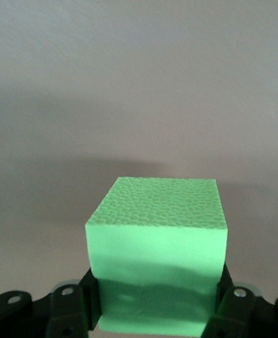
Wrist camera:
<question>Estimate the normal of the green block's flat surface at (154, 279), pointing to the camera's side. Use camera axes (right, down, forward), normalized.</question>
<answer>(-0.16, 0.28, -0.95)</answer>
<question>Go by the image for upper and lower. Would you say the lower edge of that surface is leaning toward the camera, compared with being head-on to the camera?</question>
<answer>No.</answer>
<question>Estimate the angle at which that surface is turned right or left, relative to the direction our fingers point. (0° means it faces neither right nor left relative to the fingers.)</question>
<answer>Left by 1 degree.</answer>
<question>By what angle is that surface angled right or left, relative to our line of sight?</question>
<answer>Left by 7 degrees.</answer>
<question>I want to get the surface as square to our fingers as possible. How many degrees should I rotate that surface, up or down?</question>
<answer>Turn it up by 12 degrees.</answer>
